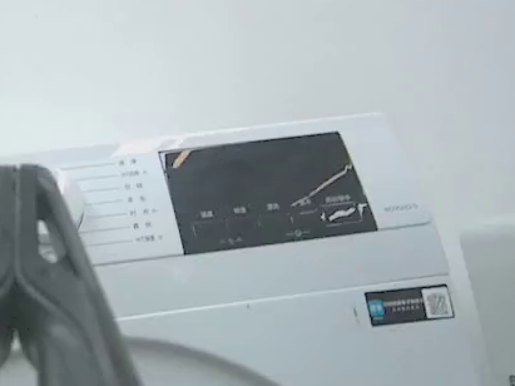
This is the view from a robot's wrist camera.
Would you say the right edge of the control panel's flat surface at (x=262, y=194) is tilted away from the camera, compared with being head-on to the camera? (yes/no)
yes

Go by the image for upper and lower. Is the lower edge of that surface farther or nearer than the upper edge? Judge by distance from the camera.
nearer

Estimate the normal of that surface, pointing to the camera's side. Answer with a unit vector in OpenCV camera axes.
[0.36, -0.30, -0.88]

